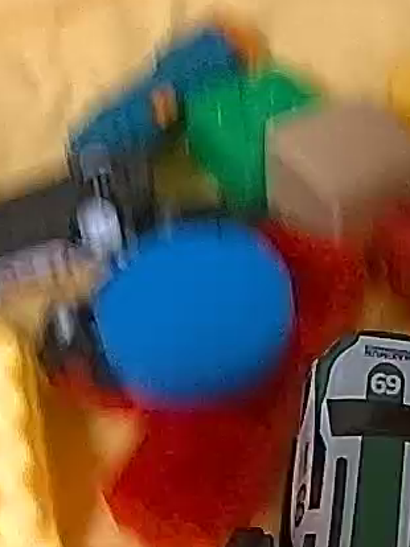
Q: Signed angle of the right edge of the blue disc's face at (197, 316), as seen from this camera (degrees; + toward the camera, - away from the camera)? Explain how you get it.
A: Normal (right, down, forward): (-0.06, -0.60, -0.80)
Result: 5
